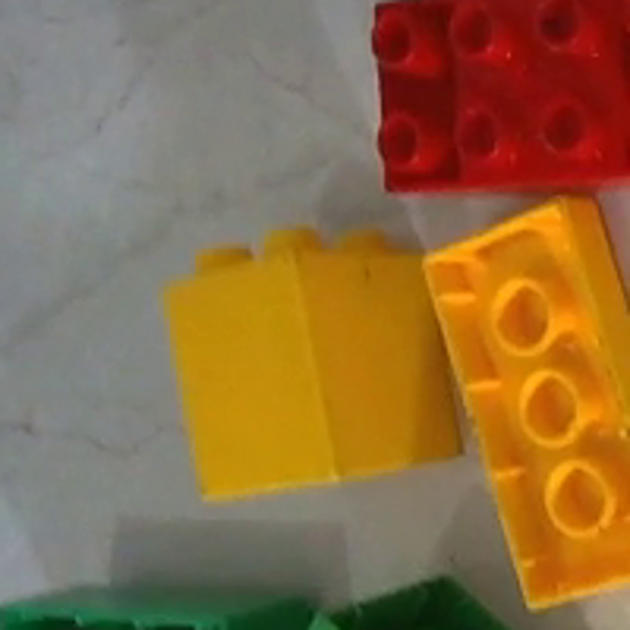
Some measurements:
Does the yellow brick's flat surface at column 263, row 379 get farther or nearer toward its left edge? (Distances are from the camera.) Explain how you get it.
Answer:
Normal (right, down, forward): x=-0.71, y=0.04, z=-0.71
Result: Farther.
